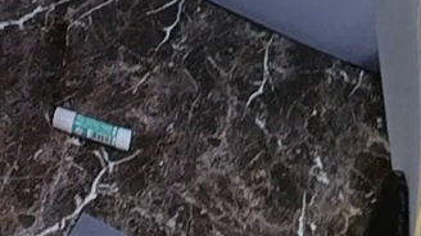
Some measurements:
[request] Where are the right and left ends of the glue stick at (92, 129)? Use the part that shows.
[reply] (131, 141) and (53, 115)
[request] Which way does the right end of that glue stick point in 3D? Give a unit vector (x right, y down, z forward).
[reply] (0.97, 0.21, 0.10)
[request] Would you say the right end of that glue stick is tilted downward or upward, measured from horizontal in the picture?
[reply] down
